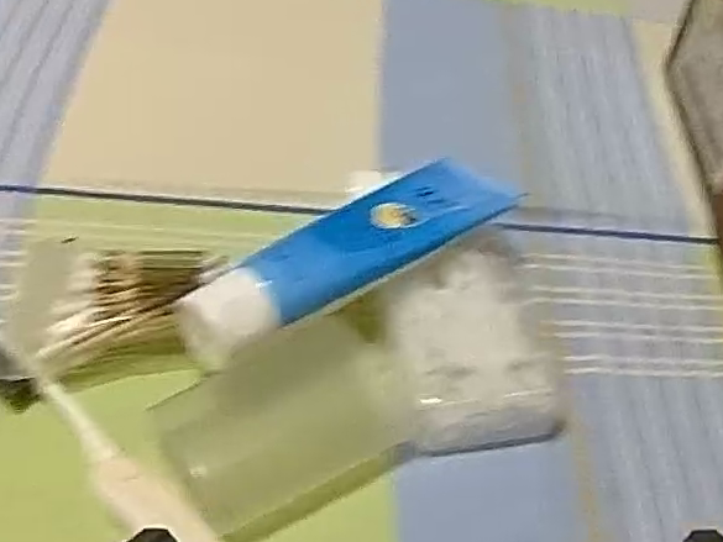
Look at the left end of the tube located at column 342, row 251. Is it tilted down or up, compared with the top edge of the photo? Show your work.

Ends: left column 181, row 339; right column 504, row 165
Result: down

